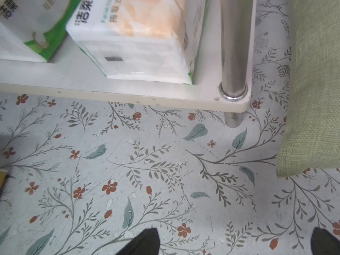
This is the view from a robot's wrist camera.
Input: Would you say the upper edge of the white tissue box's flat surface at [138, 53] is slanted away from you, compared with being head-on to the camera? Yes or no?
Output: No
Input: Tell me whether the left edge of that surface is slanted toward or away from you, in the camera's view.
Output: Away
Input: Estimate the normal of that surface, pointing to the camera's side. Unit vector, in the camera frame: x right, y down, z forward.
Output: x=-0.21, y=0.89, z=-0.40
